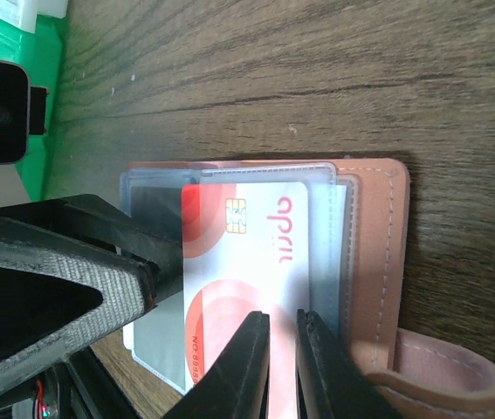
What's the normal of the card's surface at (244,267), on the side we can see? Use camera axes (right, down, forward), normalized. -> (-0.68, 0.06, -0.73)
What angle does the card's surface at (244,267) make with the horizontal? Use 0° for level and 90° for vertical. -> 8°.
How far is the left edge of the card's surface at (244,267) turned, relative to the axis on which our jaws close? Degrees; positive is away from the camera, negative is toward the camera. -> 37
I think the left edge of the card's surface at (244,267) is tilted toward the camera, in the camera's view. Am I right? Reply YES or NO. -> NO
